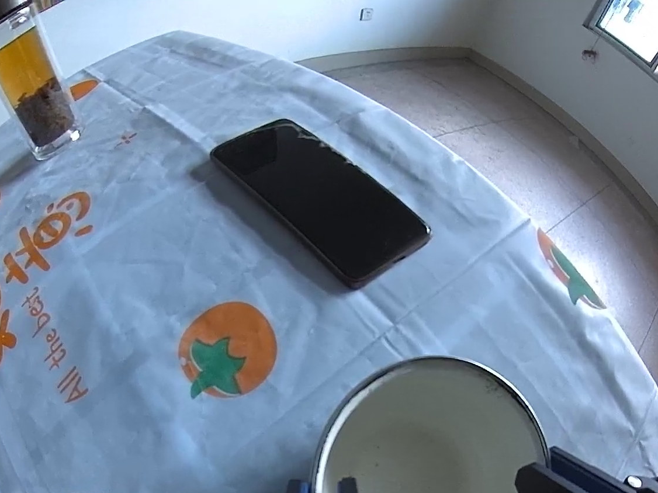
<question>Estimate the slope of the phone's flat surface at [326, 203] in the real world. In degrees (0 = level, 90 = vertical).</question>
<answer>2 degrees</answer>
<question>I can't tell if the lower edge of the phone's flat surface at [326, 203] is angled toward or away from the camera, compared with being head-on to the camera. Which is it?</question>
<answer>toward</answer>
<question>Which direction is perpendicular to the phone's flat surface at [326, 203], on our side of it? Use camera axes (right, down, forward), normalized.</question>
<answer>x=0.09, y=-0.59, z=-0.81</answer>
